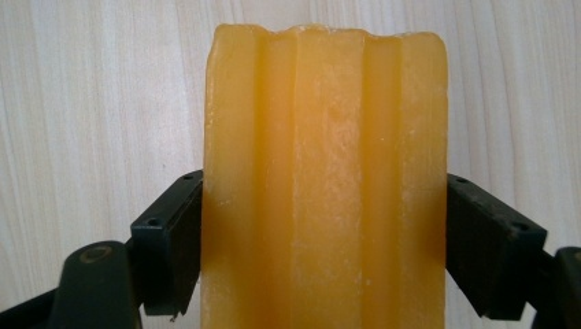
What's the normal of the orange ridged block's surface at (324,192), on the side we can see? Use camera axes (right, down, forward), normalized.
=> x=-0.02, y=-0.06, z=-1.00
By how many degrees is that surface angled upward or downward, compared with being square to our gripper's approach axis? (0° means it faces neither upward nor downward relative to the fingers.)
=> 21° up
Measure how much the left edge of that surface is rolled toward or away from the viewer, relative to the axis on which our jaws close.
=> 2° away
